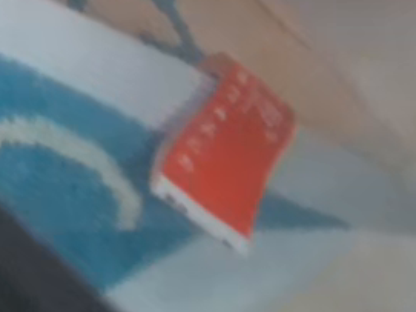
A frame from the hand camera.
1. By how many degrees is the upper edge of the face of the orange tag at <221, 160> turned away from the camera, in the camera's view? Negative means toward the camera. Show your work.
Normal (right, down, forward): (0.68, -0.12, -0.72)
Result: 10
